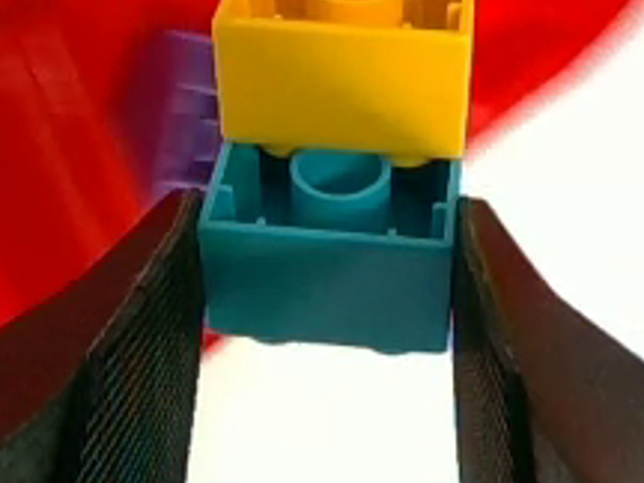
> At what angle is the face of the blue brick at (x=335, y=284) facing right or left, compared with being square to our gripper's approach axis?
4 deg left
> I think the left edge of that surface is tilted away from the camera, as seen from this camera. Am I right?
yes
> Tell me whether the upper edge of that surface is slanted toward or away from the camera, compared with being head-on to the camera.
toward
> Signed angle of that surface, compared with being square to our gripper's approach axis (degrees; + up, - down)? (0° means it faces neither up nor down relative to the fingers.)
20
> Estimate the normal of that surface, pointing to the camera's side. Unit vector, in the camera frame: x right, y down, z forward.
(-0.12, 0.62, -0.77)
